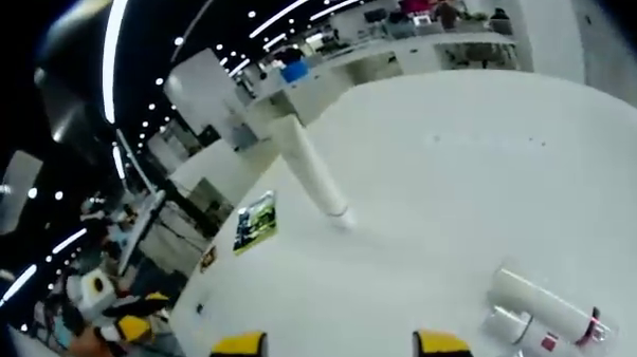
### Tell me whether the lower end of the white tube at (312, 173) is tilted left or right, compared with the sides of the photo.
right

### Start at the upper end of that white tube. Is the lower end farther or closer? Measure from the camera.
farther

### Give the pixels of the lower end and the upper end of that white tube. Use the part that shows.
(348, 228) and (275, 119)

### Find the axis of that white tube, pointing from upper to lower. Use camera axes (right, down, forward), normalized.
x=0.49, y=0.75, z=0.45

